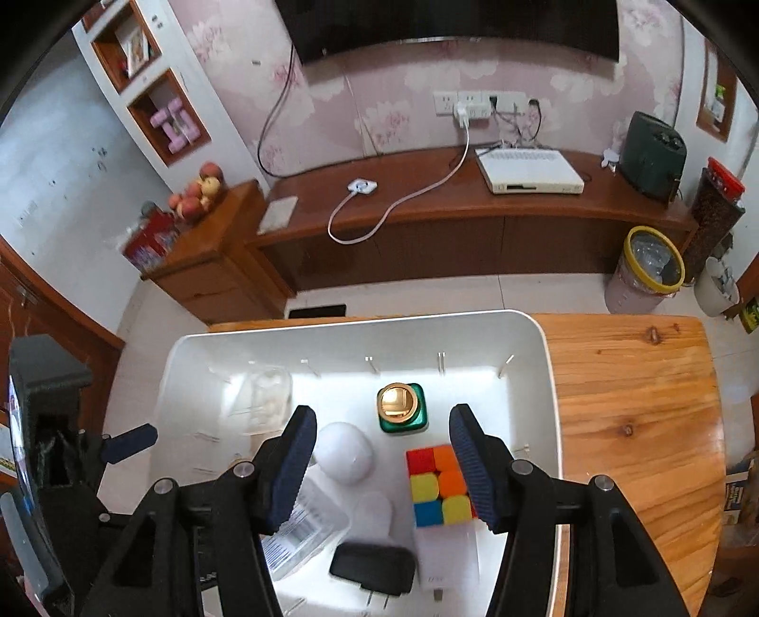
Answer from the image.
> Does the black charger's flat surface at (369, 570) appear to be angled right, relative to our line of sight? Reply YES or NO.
NO
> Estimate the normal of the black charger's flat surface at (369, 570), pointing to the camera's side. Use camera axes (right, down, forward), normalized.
[-0.20, -0.57, -0.80]
